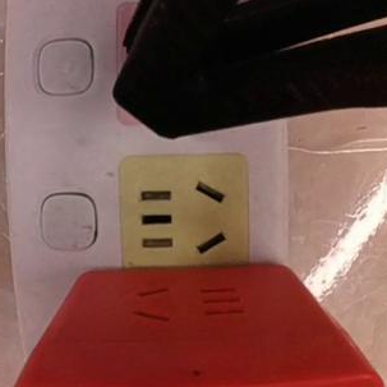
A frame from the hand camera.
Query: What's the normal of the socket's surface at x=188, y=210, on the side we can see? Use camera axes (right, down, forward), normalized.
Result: [0.02, 0.10, -0.99]
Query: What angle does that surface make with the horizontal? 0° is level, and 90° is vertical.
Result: 2°
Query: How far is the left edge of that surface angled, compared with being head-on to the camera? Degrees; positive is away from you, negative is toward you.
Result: -1
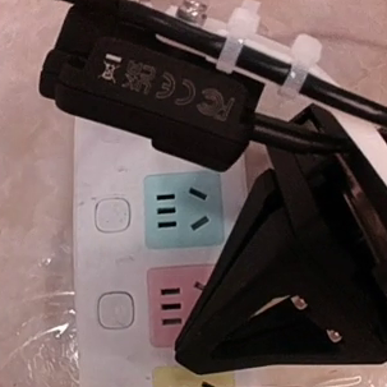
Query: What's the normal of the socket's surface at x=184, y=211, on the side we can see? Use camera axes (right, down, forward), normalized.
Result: [0.00, -0.31, -0.95]
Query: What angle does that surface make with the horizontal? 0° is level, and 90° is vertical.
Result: 1°
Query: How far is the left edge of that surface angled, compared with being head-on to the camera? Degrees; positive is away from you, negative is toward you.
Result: 1
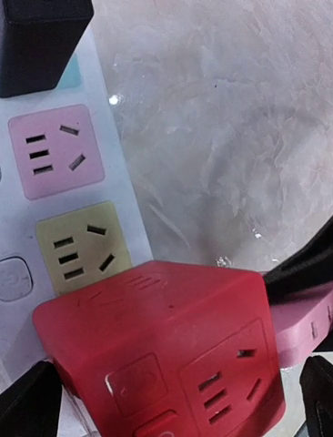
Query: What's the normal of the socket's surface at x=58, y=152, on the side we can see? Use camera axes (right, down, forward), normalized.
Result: [0.48, -0.05, -0.87]
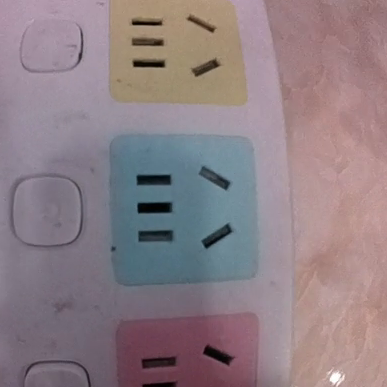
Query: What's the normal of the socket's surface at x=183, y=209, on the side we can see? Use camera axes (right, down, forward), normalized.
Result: [0.28, -0.15, -0.95]
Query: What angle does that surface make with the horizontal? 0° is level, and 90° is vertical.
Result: 10°
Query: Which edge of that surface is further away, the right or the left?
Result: right
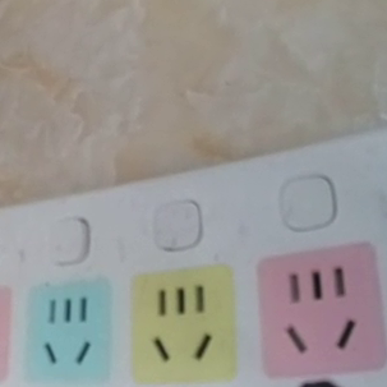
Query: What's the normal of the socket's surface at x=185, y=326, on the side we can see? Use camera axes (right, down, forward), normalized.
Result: [-0.43, -0.27, -0.86]
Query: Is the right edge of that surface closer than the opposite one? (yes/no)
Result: yes
